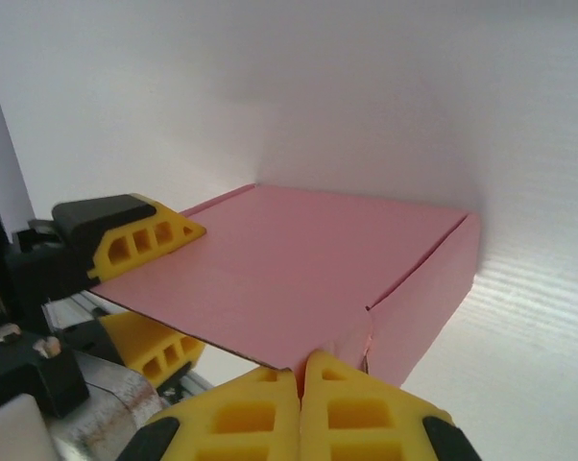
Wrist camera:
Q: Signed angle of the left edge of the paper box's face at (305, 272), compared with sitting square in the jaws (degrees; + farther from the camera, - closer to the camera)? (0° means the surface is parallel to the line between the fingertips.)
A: 5
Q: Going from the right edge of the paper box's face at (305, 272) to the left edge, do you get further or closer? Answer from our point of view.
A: Further.
